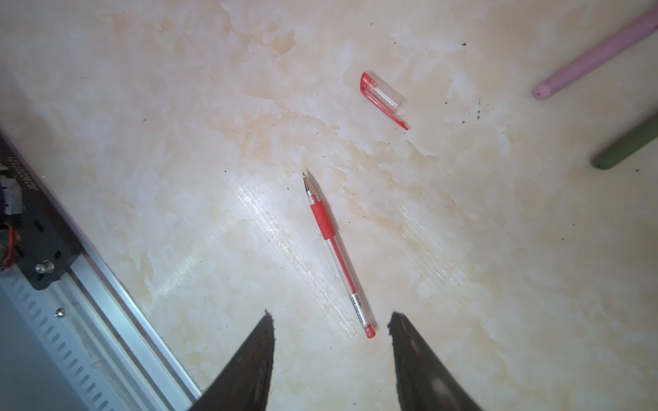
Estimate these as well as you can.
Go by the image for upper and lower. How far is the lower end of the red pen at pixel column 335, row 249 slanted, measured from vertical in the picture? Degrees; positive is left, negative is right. -22
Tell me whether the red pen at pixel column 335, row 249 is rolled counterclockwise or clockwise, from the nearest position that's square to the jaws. Counterclockwise
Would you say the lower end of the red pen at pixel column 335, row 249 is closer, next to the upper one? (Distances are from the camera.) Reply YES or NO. NO
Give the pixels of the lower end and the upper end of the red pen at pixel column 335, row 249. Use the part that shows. column 371, row 338 and column 303, row 172
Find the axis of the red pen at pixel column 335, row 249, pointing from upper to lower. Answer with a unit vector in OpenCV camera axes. [0.40, 0.91, 0.09]
